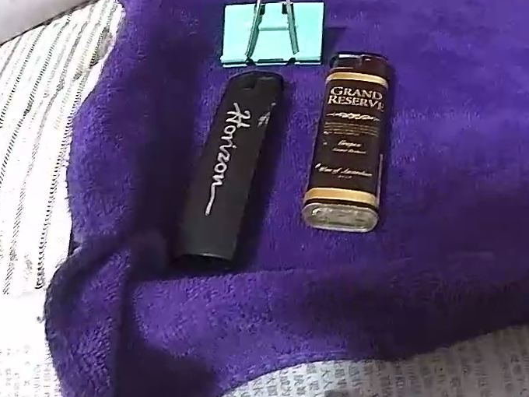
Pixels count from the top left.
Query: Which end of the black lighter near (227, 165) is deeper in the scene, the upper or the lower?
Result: Upper
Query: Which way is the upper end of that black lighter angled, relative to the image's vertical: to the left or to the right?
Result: Right
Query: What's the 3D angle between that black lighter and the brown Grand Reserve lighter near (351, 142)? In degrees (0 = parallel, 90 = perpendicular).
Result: 1 degree
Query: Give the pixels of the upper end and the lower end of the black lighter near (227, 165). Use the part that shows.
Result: (259, 68) and (200, 265)
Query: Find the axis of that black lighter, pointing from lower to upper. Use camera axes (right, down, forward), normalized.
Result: (0.17, -0.82, 0.55)
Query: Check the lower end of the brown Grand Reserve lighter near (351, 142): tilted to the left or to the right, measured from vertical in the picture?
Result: Left
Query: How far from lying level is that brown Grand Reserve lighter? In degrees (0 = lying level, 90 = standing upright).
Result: 1 degree
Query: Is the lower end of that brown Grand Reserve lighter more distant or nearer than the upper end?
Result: Nearer
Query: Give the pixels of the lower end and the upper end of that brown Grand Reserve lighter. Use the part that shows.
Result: (338, 231) and (365, 52)
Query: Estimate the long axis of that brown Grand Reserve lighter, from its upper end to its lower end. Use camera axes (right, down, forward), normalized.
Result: (-0.19, 0.81, -0.56)
